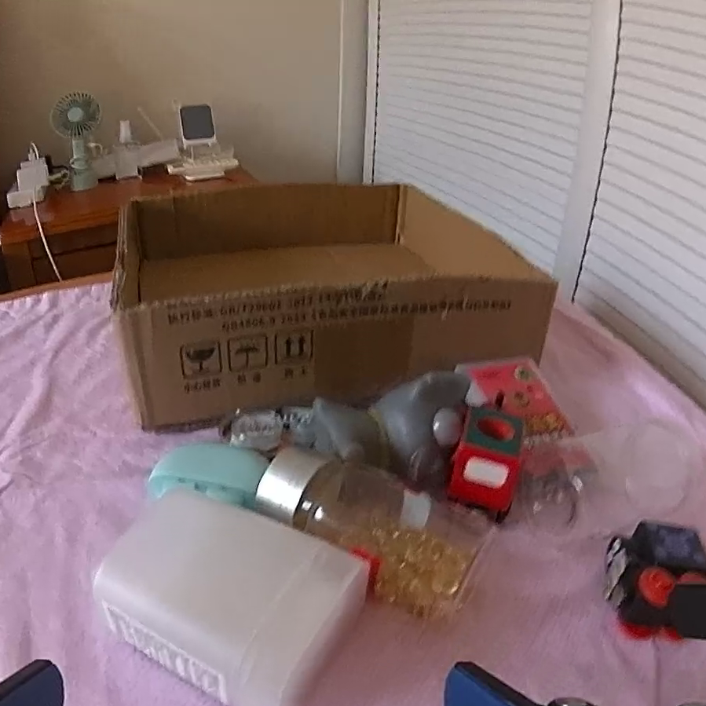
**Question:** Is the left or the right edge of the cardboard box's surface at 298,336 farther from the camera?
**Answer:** the right edge

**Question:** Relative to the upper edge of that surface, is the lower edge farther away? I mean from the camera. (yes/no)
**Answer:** yes

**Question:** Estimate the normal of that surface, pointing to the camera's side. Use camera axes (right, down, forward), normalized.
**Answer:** [0.32, 0.49, -0.81]

